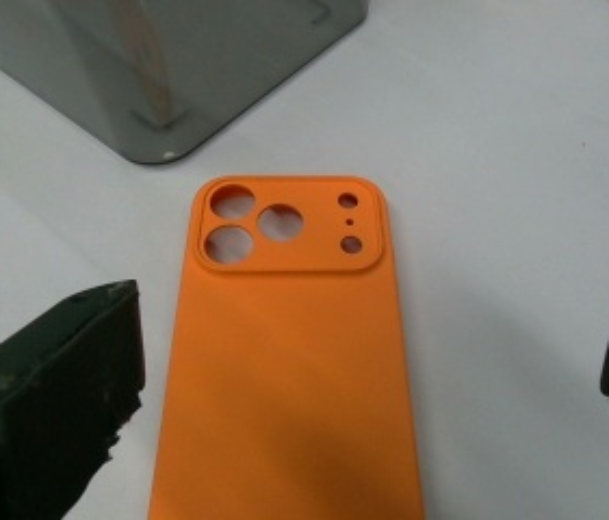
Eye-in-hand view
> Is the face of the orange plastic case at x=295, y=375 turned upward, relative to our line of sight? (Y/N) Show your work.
Normal (right, down, forward): x=0.01, y=-0.49, z=-0.87
Result: Y
